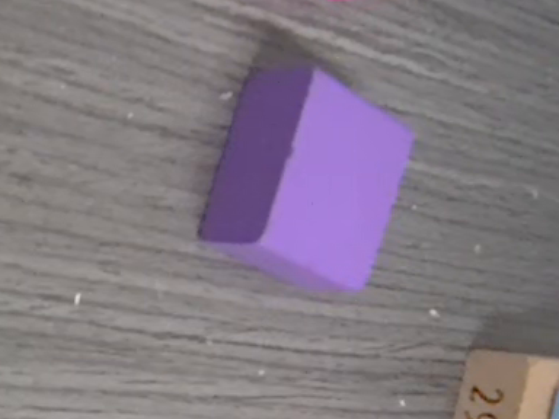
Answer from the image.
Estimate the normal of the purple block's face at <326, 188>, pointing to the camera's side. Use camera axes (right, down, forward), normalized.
x=0.75, y=0.04, z=-0.66
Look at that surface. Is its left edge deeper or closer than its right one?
closer
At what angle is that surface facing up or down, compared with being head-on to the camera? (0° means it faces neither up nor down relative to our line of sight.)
3 degrees down
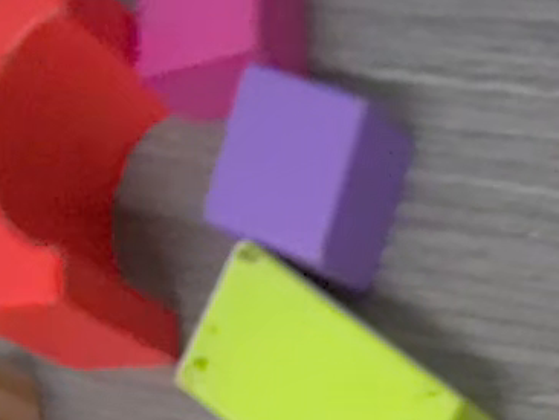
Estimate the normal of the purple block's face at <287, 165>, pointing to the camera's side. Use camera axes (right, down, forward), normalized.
x=-0.62, y=-0.37, z=-0.69
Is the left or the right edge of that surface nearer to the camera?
the right edge
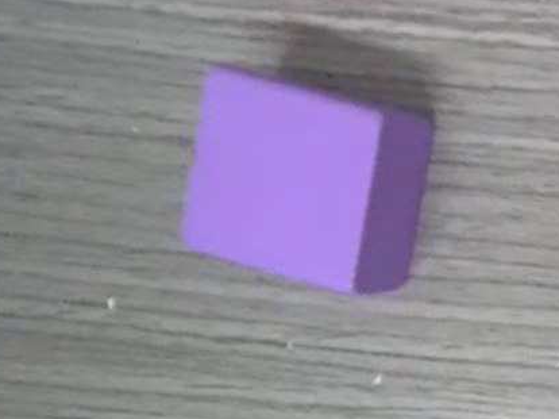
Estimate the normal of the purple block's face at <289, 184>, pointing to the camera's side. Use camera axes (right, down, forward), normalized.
x=-0.61, y=0.02, z=-0.79
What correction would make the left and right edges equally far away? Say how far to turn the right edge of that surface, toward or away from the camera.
turn it 37 degrees away from the camera
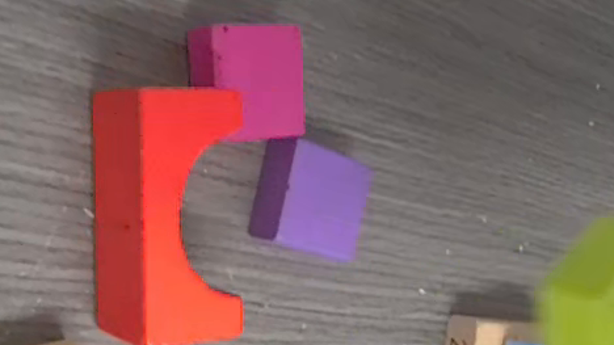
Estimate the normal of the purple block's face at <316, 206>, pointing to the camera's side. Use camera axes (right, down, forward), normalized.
x=0.60, y=0.02, z=-0.80
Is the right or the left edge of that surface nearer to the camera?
the left edge
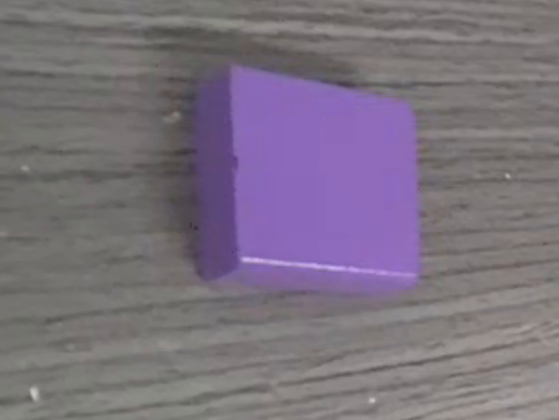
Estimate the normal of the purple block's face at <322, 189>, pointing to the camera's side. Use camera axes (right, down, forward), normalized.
x=0.38, y=-0.19, z=-0.91
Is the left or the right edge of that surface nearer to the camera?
the left edge
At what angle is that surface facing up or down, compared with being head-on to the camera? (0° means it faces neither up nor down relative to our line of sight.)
13 degrees up
